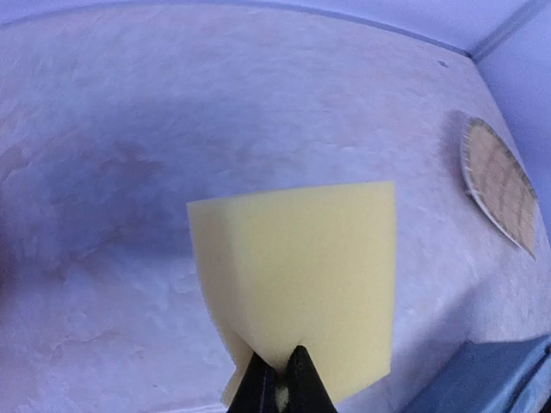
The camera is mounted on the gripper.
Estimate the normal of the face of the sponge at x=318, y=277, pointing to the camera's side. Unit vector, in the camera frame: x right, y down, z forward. [0.49, 0.01, -0.87]
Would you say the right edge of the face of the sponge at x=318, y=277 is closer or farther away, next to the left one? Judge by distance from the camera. farther away
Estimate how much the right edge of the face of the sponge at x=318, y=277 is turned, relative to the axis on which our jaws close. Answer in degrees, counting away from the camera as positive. 30
